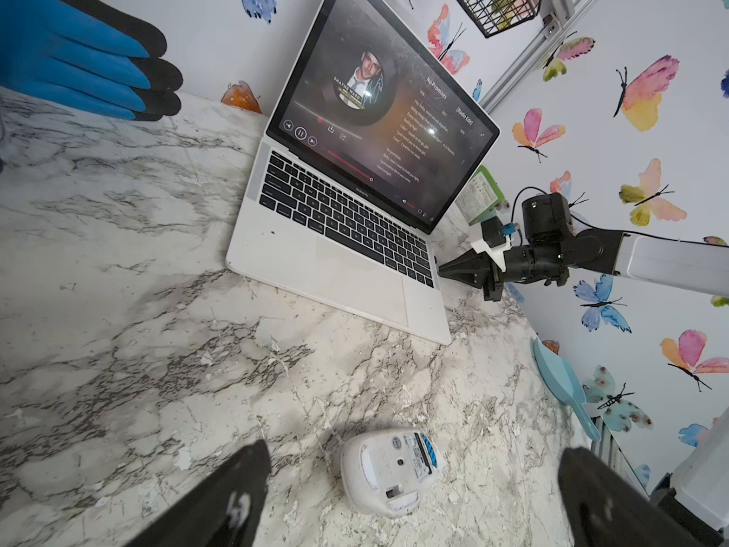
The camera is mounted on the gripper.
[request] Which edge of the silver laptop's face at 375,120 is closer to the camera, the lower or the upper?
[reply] the upper edge
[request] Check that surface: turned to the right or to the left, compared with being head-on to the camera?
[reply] to the right
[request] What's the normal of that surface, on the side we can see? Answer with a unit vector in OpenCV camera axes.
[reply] (0.23, 0.59, -0.77)
